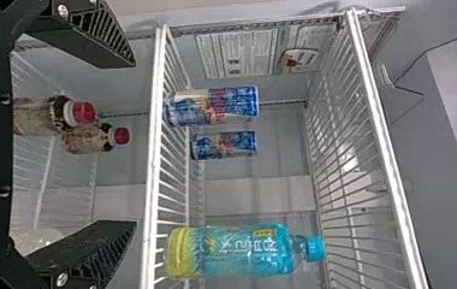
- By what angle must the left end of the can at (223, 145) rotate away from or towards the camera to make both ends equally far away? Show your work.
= Ends: left (190, 147); right (255, 143)
Axis, right to left (right, down, forward): x=-1.00, y=0.06, z=0.05
Result: turn it 4 degrees towards the camera
